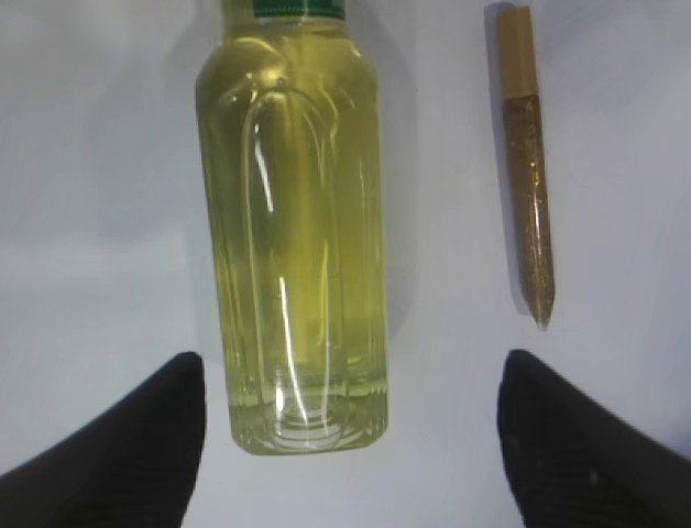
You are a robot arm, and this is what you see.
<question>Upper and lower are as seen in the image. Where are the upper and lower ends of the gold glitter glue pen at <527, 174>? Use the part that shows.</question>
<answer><511, 9> and <543, 329></answer>
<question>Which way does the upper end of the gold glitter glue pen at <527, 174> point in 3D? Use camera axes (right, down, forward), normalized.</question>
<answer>[-0.19, -0.93, -0.31]</answer>
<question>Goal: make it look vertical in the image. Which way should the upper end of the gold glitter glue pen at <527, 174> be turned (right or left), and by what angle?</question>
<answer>Turn it 6 degrees right</answer>
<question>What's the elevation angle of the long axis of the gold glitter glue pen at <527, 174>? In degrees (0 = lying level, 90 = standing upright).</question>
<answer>1 degree</answer>
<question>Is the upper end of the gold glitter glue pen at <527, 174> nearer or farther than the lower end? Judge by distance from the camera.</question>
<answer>Nearer</answer>
